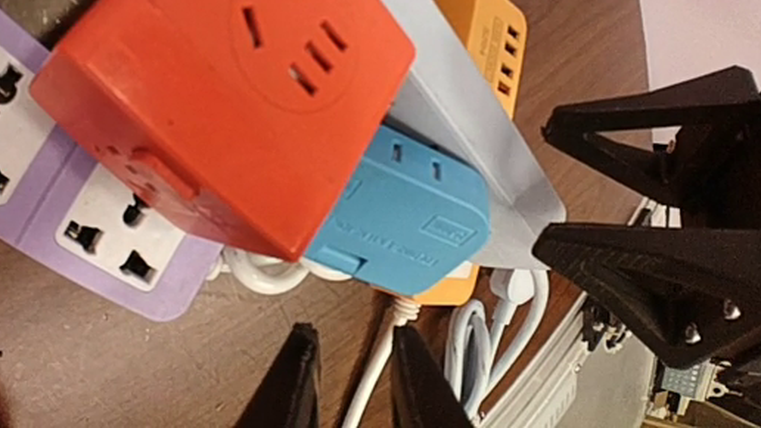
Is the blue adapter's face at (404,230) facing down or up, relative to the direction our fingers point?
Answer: Down.
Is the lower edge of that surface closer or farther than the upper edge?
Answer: Farther.
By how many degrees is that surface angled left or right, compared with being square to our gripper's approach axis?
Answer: 6 deg left.
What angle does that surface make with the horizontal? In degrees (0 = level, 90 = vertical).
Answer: 58 deg.
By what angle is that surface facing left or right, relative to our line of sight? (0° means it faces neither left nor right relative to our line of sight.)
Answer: 3 deg left.
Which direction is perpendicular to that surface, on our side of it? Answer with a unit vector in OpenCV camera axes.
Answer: [-0.07, 0.78, -0.63]
